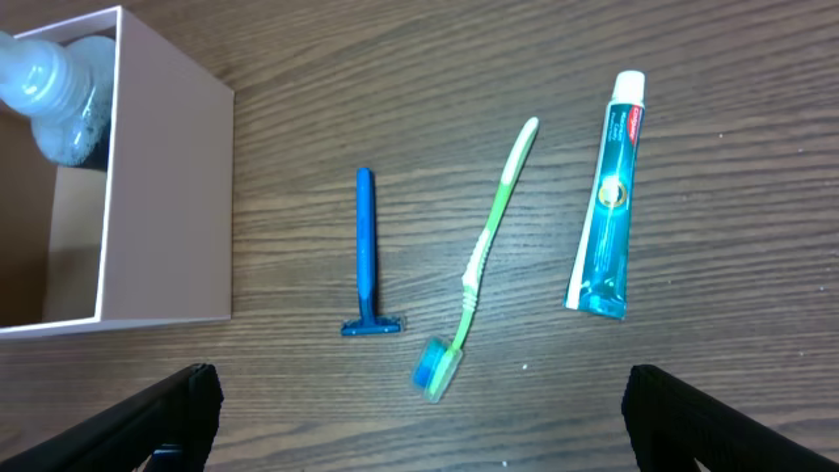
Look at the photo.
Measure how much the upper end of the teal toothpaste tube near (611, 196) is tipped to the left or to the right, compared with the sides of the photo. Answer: to the right by 9 degrees
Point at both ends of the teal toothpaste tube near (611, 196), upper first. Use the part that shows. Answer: (630, 71) and (593, 313)
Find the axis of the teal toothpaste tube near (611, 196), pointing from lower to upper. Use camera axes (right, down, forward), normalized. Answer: (0.18, -0.98, 0.07)
